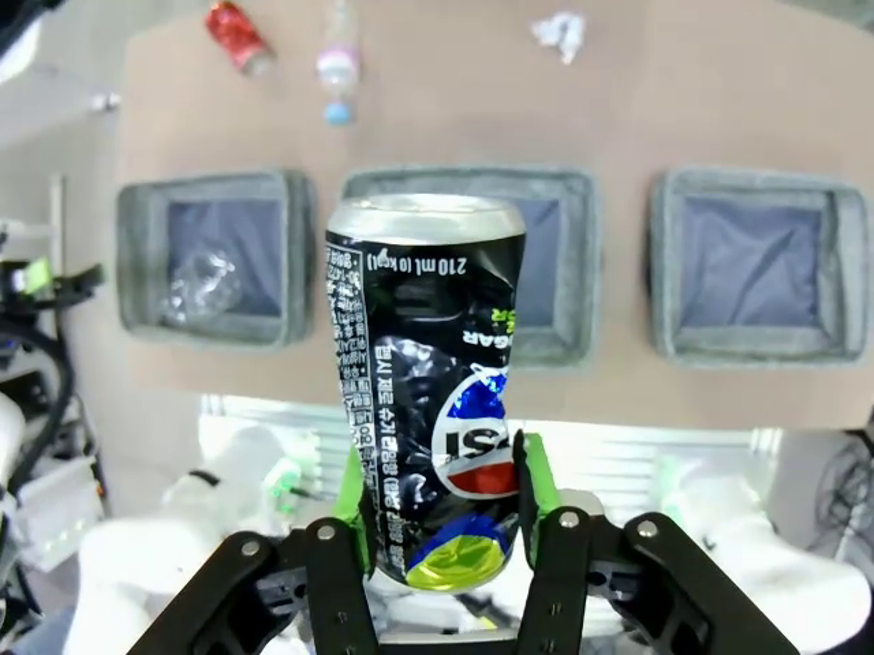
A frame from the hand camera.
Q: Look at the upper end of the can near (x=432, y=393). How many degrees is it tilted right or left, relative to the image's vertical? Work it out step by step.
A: Ends: upper (x=418, y=193); lower (x=447, y=592)
Result: Left by 4°
